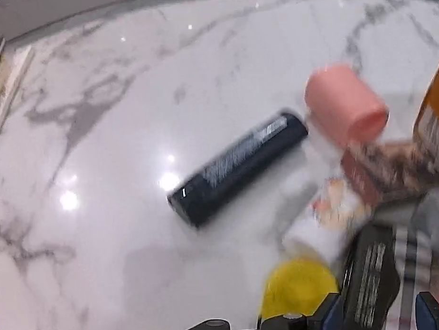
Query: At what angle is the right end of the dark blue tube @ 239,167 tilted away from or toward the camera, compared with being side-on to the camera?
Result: Away by 24°
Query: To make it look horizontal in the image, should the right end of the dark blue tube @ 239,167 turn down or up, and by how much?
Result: Turn it down by 39°
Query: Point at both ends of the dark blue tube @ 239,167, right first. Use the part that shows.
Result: 301,119 and 179,218
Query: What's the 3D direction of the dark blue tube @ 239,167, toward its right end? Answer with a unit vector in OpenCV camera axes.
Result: x=0.75, y=-0.56, z=0.35
